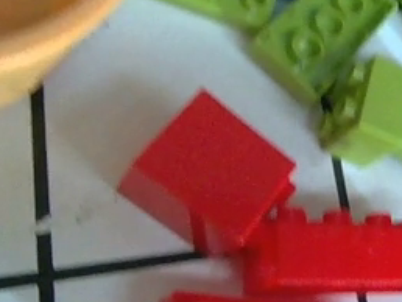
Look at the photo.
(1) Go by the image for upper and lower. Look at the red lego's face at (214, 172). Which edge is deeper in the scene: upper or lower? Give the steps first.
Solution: Normal (right, down, forward): [0.22, -0.29, -0.93]
Result: upper
